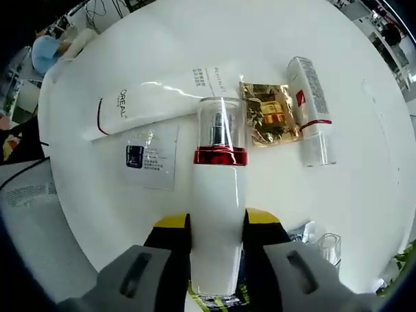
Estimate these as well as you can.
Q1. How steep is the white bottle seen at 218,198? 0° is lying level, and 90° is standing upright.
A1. 1°

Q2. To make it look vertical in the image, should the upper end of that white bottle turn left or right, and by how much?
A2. turn it left by 3°

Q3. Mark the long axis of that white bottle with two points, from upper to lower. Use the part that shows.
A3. 222,97 and 213,295

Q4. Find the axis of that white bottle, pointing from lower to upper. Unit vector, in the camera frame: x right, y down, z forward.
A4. (0.05, -0.99, 0.11)

